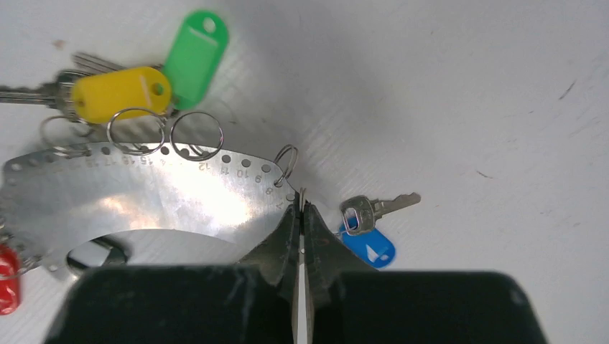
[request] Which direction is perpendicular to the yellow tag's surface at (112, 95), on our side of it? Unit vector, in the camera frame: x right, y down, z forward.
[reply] (0.07, 0.30, -0.95)
